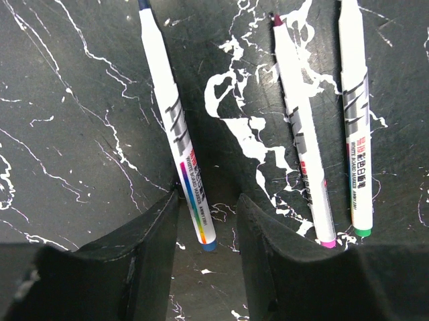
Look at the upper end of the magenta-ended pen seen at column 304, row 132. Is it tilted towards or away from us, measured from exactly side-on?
towards
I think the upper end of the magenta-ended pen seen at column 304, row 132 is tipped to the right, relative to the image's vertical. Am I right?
no
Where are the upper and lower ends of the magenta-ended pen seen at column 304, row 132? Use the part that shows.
column 276, row 15 and column 330, row 248
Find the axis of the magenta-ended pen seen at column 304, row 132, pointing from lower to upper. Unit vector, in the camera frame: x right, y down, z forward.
[-0.35, -0.83, -0.44]
